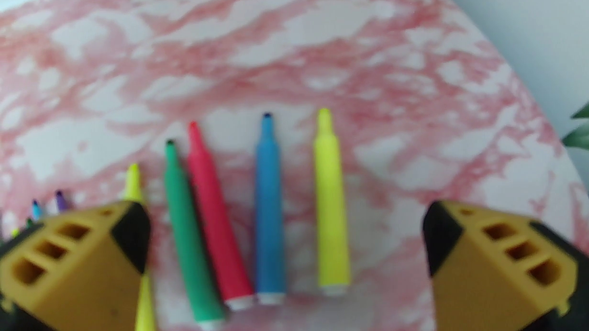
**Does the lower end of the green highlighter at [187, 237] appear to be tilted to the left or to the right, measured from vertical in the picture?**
Right.

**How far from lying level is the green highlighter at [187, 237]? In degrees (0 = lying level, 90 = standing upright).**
0 deg.

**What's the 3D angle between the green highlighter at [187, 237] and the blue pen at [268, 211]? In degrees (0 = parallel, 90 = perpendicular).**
16 deg.

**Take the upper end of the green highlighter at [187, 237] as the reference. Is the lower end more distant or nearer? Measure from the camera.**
Nearer.

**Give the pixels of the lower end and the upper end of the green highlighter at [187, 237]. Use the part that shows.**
[213, 329] and [170, 140]

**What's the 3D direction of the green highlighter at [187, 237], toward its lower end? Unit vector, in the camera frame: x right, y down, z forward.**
x=0.33, y=0.84, z=-0.44

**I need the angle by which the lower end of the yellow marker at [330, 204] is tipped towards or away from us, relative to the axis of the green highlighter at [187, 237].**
4 deg towards.

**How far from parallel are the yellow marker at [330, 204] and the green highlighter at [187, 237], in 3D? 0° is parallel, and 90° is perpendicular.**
18 deg.

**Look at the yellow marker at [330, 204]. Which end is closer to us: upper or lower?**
Lower.

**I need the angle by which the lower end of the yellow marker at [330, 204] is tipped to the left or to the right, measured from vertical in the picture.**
4 deg right.

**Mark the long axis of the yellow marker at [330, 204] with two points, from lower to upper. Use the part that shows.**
[336, 295] and [322, 108]

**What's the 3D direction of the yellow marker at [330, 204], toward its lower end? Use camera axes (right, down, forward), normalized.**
x=0.02, y=0.88, z=-0.47

